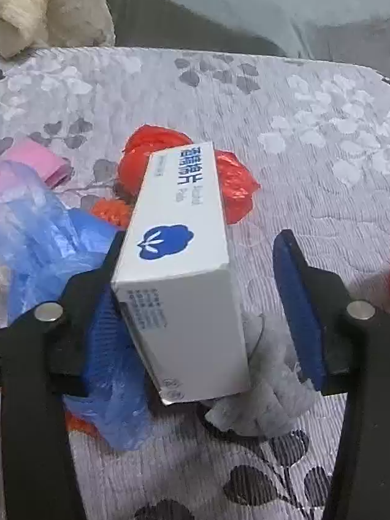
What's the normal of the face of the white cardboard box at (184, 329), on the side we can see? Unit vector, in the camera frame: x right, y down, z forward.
x=0.03, y=0.56, z=-0.83

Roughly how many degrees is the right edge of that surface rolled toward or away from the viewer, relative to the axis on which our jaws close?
2 degrees away

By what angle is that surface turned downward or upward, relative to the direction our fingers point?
1 degree down

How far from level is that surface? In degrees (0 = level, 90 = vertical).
66 degrees

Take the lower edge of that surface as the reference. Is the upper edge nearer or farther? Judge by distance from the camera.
Nearer

